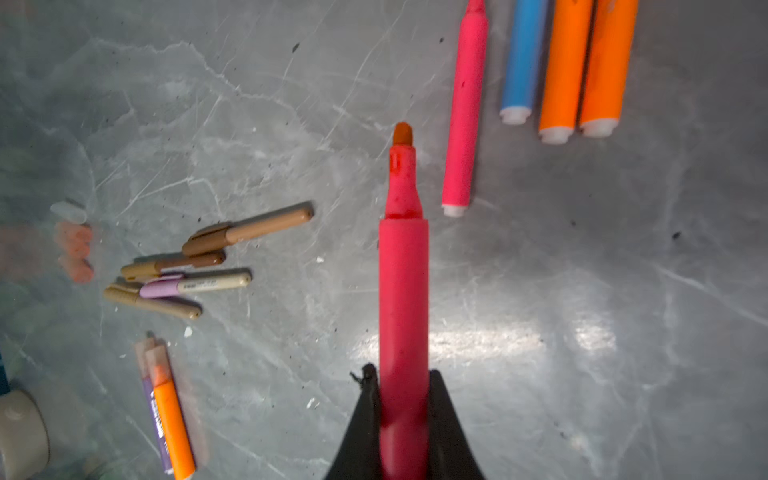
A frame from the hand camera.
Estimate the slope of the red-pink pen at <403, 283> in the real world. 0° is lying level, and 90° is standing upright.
6°.
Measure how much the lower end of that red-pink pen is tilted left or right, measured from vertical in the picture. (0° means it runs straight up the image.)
Right by 1°.
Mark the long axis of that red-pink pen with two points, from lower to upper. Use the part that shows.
<407, 479> and <401, 122>
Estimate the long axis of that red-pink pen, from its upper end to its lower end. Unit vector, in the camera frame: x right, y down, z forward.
(0.02, 1.00, 0.03)
